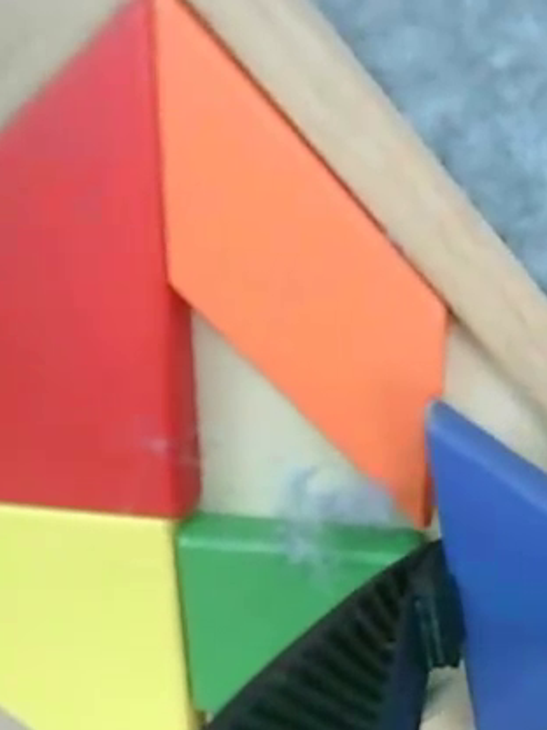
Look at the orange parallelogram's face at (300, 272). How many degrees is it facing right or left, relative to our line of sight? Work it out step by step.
Normal (right, down, forward): [-0.28, 0.34, -0.90]
Result: 15° left
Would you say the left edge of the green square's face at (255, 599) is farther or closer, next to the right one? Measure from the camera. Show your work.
Normal (right, down, forward): [-0.30, 0.34, -0.89]
Result: Farther
